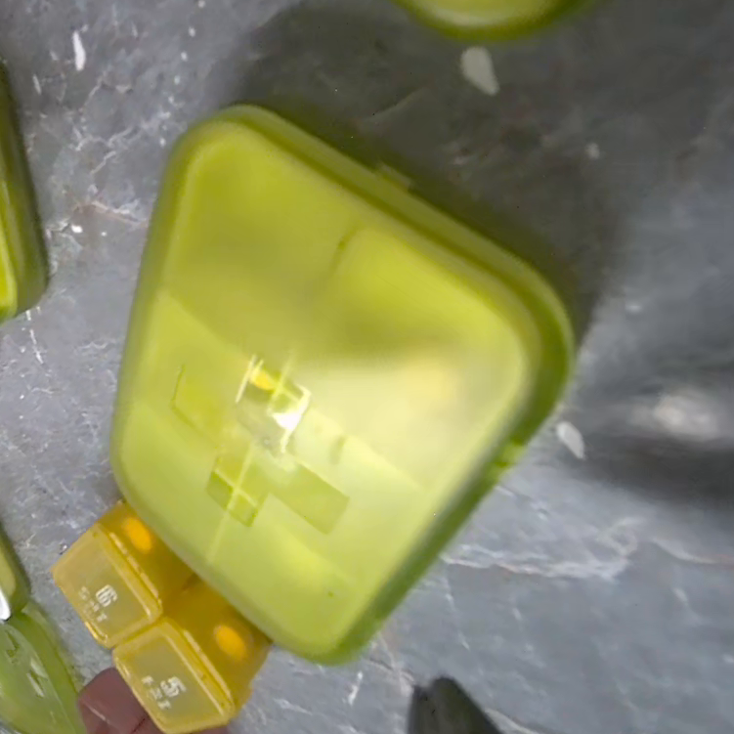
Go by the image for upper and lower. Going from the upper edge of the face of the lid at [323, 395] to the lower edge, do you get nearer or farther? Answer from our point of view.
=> farther
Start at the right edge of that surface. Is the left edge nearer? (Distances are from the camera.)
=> no
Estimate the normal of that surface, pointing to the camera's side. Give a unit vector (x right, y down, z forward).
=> (-0.43, 0.37, -0.83)
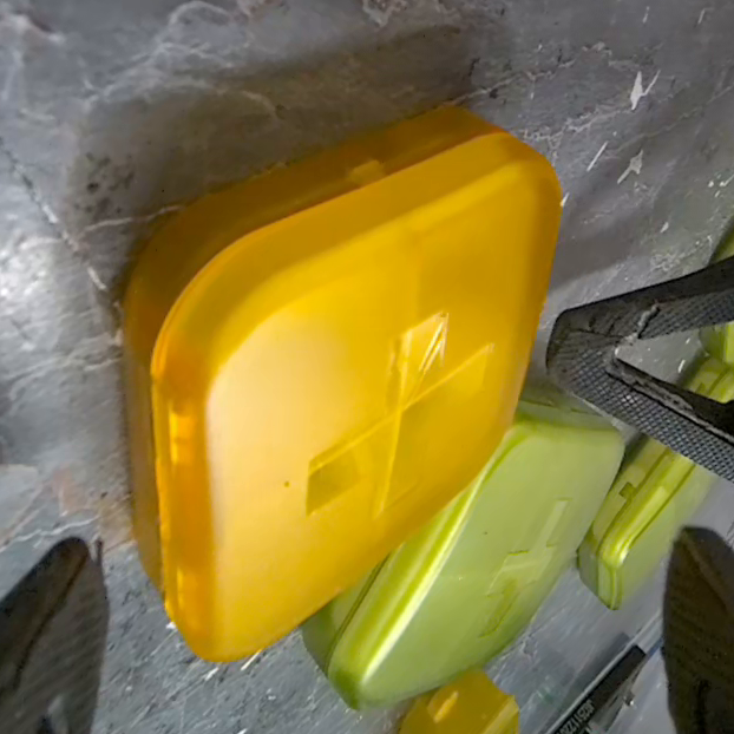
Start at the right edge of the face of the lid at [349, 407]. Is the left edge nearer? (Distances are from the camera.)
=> yes
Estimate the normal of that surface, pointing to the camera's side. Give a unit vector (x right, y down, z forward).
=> (0.65, 0.54, -0.53)
